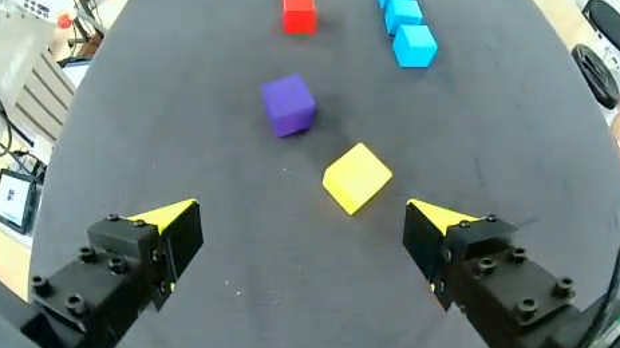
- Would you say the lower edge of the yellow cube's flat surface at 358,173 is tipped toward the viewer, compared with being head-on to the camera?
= yes
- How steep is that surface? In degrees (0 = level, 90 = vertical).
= 1°
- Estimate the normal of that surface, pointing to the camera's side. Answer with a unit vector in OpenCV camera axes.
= (0.03, -0.34, -0.94)
